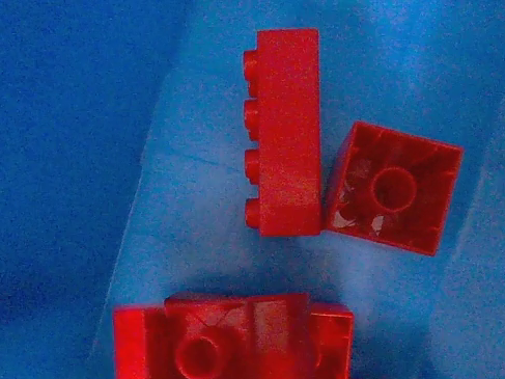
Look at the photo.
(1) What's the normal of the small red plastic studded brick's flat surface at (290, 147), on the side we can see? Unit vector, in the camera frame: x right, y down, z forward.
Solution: [-0.13, -0.15, -0.98]
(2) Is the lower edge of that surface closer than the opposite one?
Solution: Yes
